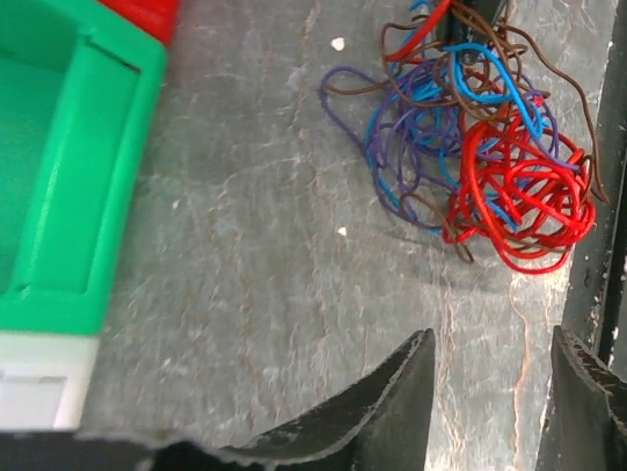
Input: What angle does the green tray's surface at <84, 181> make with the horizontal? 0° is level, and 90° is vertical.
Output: 42°
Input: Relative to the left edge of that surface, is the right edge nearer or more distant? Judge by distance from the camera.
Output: more distant
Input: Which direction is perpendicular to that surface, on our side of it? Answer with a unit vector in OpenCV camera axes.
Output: x=0.62, y=-0.04, z=-0.79
